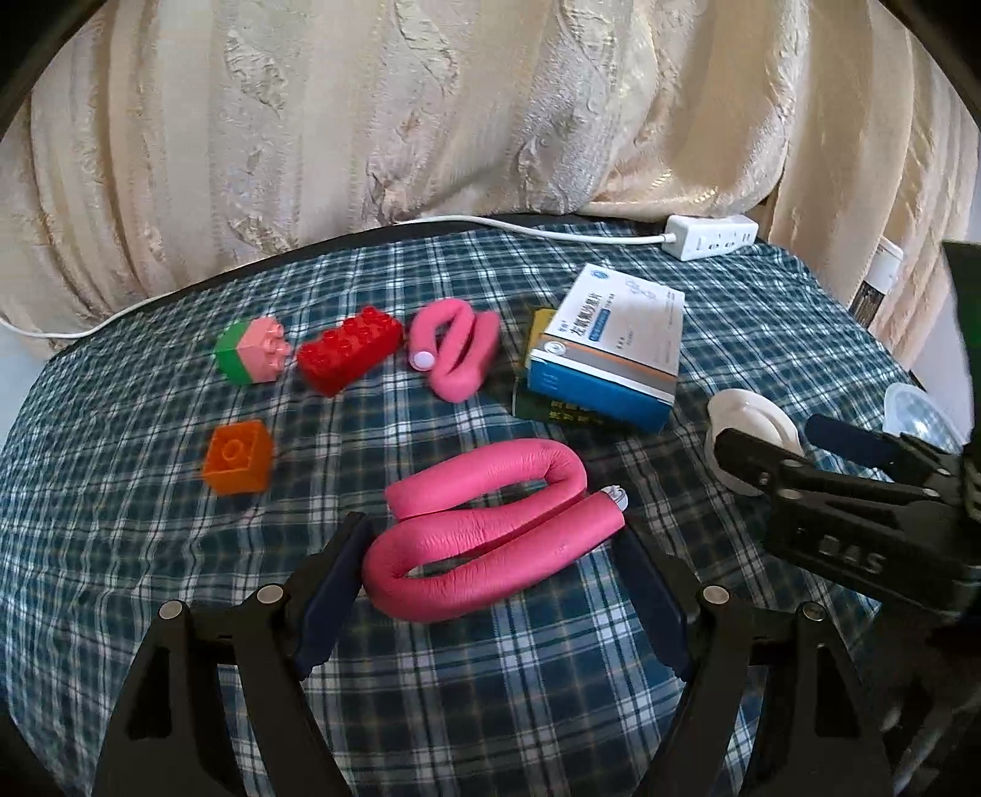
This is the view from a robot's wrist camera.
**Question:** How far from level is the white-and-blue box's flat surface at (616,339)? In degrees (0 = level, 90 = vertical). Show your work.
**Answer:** Normal (right, down, forward): x=0.00, y=-0.68, z=-0.73
Up: x=0.00, y=-0.69, z=-0.72
Result: 1 degree

